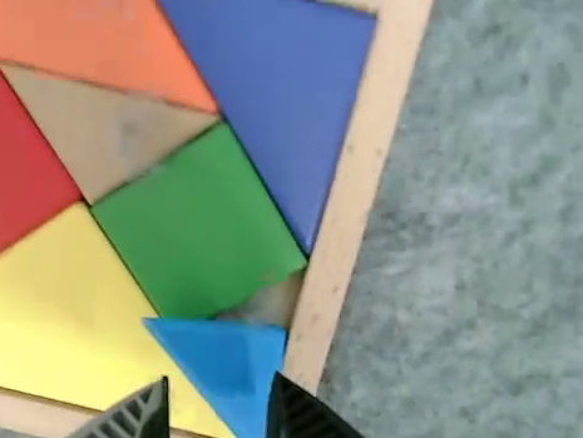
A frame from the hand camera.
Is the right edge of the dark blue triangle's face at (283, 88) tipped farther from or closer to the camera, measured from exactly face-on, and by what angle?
5 degrees farther from the camera.
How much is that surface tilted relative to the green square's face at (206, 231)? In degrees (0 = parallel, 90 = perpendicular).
1 degree.
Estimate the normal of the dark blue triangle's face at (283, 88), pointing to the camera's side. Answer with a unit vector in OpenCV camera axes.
[0.11, 0.23, -0.97]
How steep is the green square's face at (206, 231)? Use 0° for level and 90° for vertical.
3 degrees.
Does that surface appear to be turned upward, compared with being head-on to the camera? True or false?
False.
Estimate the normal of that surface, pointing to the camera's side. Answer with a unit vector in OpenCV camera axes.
[0.10, 0.21, -0.97]
